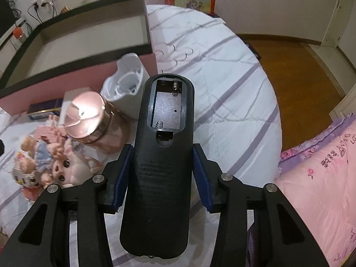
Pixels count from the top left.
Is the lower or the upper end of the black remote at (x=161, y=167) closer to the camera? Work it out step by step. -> Ends: lower (x=150, y=258); upper (x=171, y=74)
Axis, upper to lower (right, down, forward): x=-0.06, y=0.92, z=-0.39
Result: lower
